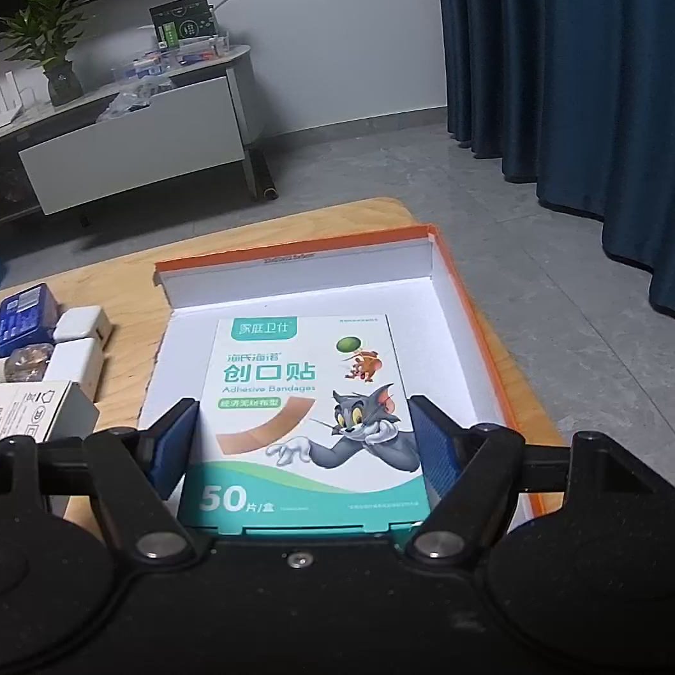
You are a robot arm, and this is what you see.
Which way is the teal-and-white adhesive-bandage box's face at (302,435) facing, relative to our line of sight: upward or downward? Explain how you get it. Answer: Normal (right, down, forward): x=0.01, y=-0.76, z=-0.65
Result: Up
